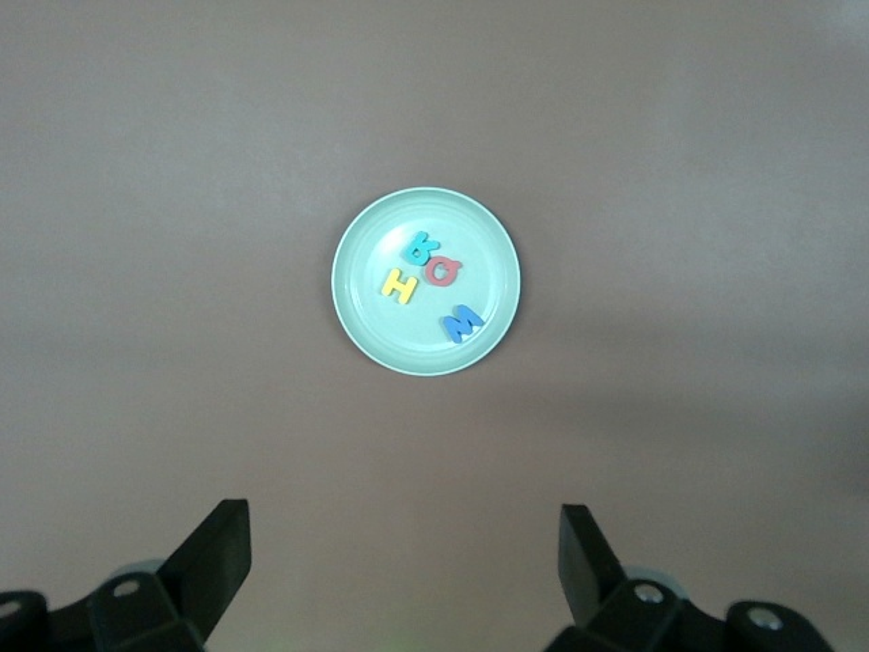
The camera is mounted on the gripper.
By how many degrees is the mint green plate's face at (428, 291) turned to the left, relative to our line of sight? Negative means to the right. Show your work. Normal (right, down, forward): x=-0.02, y=0.15, z=-0.99
Result: 2
